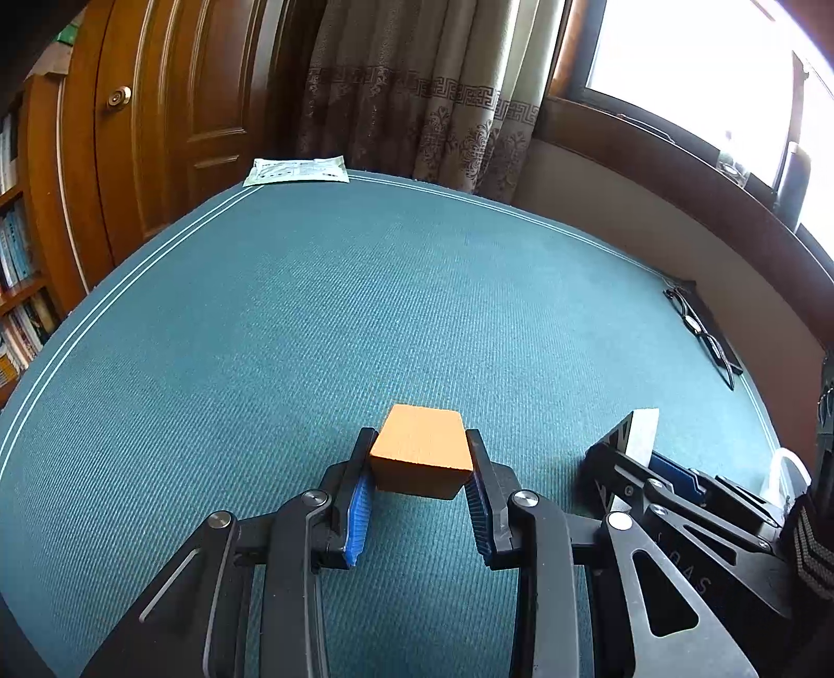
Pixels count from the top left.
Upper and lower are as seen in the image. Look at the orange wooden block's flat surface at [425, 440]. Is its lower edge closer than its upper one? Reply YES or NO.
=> YES
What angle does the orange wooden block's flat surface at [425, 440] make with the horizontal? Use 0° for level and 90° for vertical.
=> 28 degrees
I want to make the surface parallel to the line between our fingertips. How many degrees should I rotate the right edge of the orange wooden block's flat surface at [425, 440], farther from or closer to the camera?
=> turn it closer to the camera by 6 degrees
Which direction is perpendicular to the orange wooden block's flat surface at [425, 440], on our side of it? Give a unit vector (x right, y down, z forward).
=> x=0.11, y=-0.96, z=-0.27
